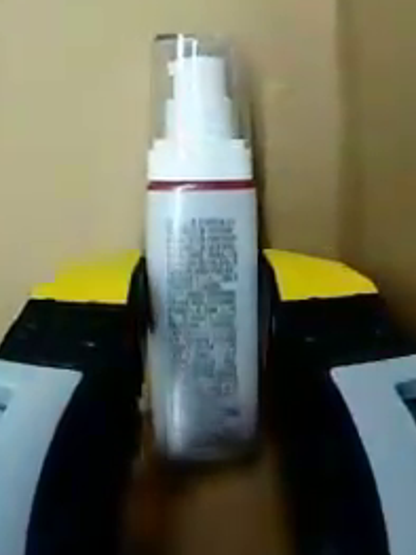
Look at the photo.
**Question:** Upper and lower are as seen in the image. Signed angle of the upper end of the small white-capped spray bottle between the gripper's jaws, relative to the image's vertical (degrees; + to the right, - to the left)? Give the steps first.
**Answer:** Ends: upper 203,34; lower 201,461
Result: 0

